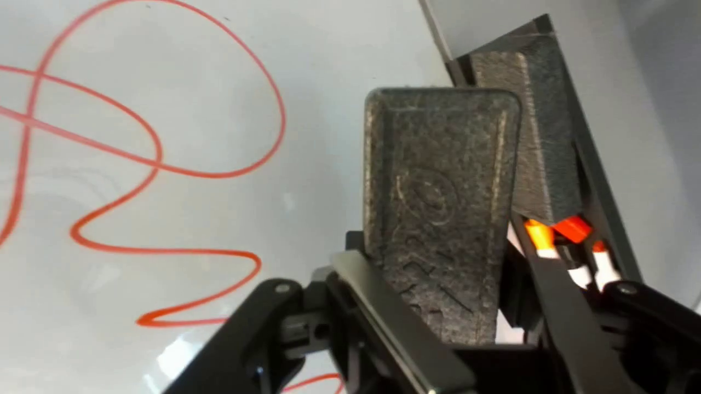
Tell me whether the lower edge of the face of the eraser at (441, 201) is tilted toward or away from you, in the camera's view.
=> away from me
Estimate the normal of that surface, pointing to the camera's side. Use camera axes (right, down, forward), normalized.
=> (-0.02, 0.15, -0.99)
